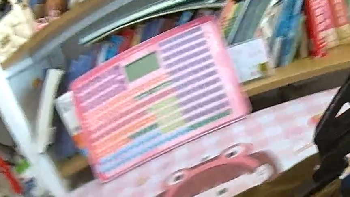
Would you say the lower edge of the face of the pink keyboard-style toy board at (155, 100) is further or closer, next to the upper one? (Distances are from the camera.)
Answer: closer
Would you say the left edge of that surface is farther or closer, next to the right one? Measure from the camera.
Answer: farther
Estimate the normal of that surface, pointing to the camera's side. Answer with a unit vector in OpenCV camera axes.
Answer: (-0.20, -0.16, -0.97)
